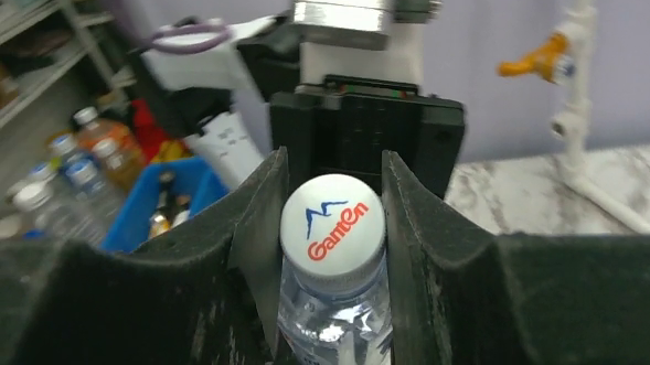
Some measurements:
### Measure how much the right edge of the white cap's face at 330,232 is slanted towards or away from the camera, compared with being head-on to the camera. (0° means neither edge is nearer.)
3 deg towards the camera

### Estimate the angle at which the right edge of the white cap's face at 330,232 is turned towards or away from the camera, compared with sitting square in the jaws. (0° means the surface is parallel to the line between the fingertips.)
1 deg away from the camera

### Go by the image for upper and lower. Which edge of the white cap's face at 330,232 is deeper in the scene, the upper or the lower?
the upper edge

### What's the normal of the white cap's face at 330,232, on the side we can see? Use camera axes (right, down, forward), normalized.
[-0.06, -0.40, -0.91]

